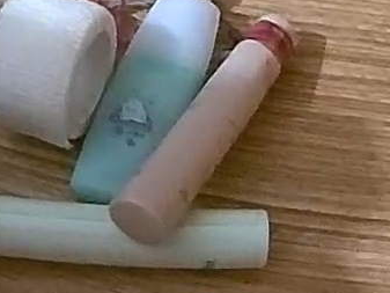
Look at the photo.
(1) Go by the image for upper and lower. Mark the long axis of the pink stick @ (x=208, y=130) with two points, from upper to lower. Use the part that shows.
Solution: (x=285, y=21) and (x=127, y=236)
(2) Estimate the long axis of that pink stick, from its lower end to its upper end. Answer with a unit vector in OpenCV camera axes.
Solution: x=0.48, y=-0.67, z=0.56
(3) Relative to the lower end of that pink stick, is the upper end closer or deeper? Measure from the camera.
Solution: Deeper.
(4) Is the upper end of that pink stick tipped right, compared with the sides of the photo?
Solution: Yes.
